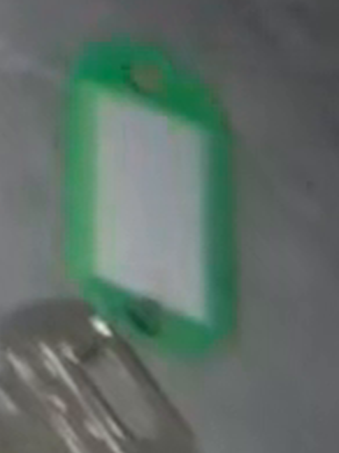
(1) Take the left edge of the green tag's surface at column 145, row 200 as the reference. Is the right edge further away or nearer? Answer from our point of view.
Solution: further away
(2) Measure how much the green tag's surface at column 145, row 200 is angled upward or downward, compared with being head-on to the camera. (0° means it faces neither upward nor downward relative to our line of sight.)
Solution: 8 degrees upward
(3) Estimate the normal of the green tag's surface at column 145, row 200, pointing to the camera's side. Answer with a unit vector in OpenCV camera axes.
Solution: x=0.24, y=-0.14, z=-0.96
